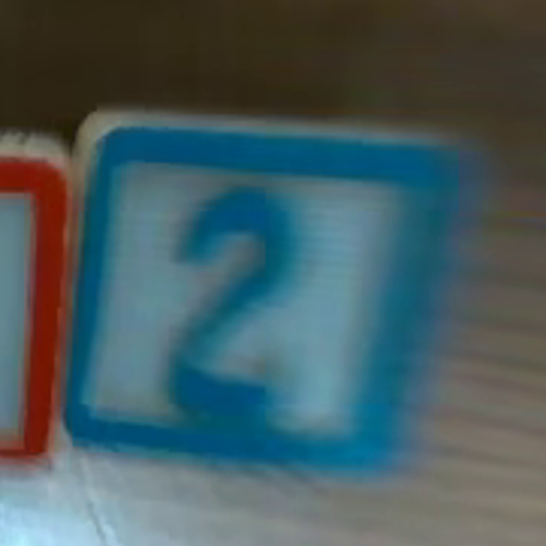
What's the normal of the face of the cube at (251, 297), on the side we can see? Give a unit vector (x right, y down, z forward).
x=0.23, y=0.15, z=-0.96

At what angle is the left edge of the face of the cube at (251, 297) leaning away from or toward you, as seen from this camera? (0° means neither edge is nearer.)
toward by 13 degrees

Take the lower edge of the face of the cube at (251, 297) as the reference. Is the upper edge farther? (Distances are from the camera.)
no

